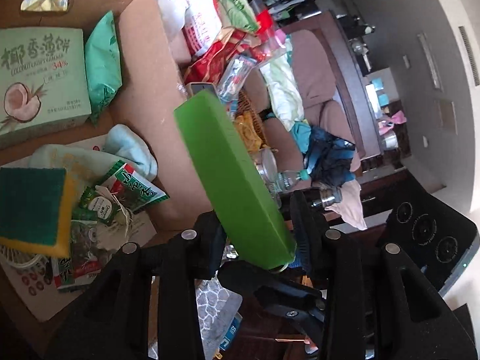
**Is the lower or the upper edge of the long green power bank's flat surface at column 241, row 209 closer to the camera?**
the upper edge

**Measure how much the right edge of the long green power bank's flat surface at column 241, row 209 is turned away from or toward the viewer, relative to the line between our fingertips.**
toward the viewer by 7 degrees

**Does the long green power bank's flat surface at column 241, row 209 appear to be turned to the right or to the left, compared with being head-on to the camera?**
to the left

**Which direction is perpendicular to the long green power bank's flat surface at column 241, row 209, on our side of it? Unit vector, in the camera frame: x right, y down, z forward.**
(-0.21, 0.16, -0.97)

